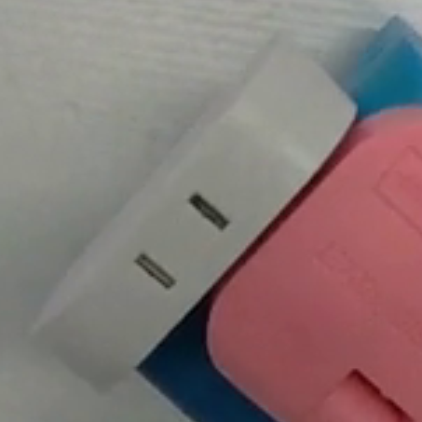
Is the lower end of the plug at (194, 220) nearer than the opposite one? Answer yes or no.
no
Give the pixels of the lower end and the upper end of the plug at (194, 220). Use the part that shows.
(71, 365) and (323, 68)
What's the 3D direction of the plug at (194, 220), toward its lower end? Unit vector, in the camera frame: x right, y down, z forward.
[-0.64, 0.74, 0.18]
